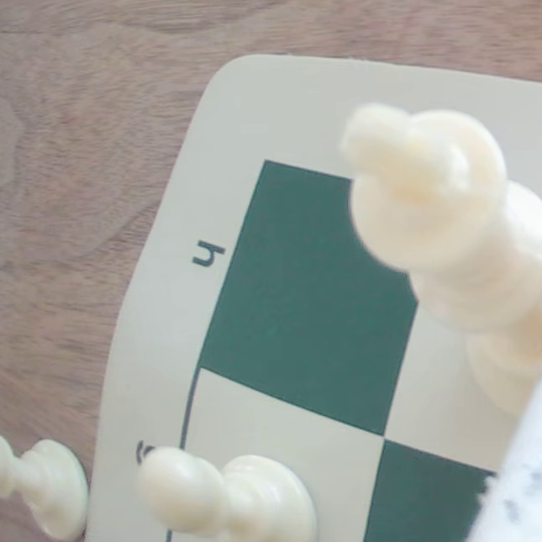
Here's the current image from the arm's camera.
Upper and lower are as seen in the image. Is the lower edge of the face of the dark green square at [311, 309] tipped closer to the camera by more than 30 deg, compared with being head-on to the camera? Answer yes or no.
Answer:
no
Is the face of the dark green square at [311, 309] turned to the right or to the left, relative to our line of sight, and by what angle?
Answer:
left by 30 deg
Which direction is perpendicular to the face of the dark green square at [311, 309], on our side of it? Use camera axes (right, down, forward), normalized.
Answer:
(-0.50, -0.35, -0.79)
